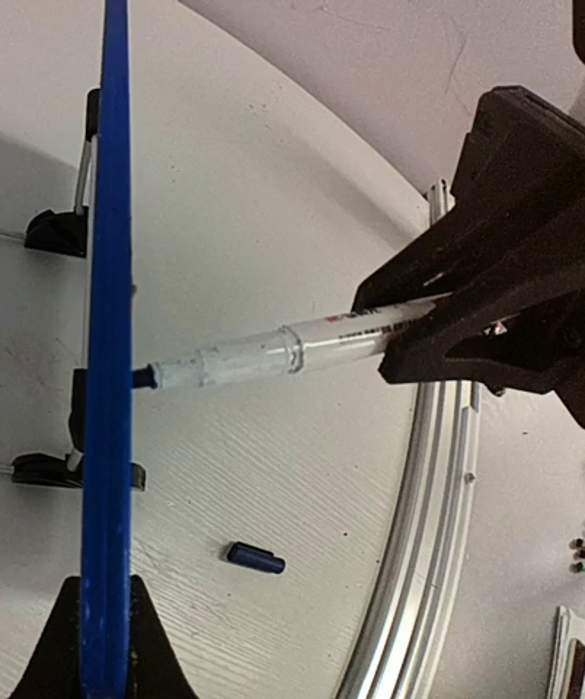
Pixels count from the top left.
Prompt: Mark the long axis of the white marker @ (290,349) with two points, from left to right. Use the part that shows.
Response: (136,385) and (443,309)

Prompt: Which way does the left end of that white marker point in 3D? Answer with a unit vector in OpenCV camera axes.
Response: x=-0.84, y=0.20, z=-0.51

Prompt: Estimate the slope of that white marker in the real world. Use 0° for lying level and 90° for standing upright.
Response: 15 deg

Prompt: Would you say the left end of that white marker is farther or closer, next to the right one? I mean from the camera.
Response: Closer

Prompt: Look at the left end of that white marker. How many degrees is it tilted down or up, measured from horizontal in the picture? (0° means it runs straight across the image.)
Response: 14 deg down

